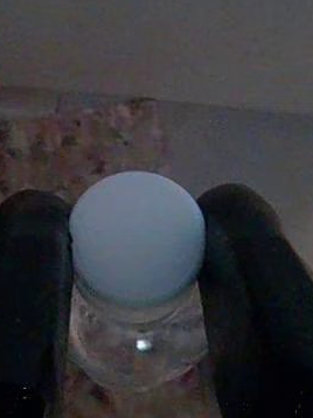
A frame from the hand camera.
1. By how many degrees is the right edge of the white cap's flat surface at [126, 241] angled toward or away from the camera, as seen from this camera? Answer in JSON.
{"direction": "away", "degrees": 6}
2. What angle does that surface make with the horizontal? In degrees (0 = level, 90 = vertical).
41 degrees
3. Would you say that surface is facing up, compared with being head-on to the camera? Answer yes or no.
no
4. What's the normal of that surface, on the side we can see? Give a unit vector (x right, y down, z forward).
[0.13, 0.59, -0.80]
